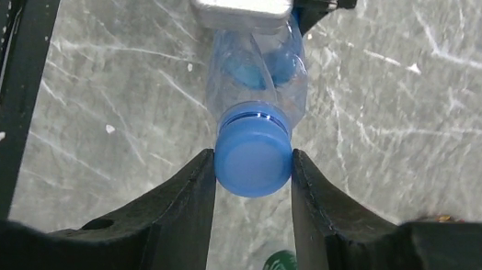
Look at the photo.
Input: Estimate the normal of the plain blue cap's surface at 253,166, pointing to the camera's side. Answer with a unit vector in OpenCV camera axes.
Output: (0.07, 0.49, -0.87)
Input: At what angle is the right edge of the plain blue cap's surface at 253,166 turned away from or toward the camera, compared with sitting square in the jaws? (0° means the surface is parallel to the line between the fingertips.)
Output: Away by 8°.
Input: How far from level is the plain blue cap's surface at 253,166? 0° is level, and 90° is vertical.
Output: 14°.
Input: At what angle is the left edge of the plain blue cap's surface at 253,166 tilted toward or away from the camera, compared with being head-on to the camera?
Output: Toward by 7°.
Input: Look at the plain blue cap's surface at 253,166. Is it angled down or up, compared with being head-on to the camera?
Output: Down.
